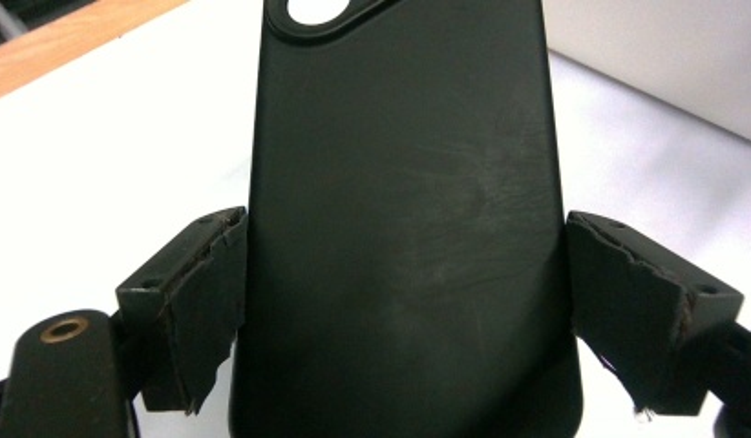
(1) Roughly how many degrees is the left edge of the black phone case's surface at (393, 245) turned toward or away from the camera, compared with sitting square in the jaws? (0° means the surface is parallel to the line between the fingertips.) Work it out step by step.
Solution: Normal (right, down, forward): x=-0.03, y=-0.18, z=-0.98
Line between the fingertips: x=1.00, y=0.00, z=0.02
Result: 3° away
